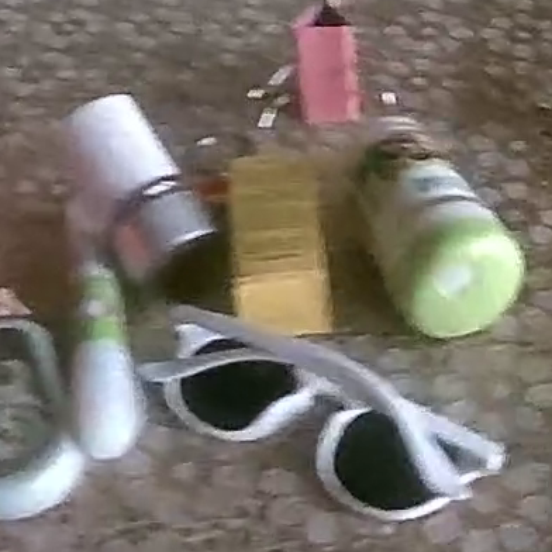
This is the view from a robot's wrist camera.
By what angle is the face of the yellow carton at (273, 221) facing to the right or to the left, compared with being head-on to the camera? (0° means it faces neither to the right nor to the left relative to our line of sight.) 6 deg left.
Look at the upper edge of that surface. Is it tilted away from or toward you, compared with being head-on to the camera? Away.
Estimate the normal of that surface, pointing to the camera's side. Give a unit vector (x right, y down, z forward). x=-0.07, y=-0.72, z=-0.69
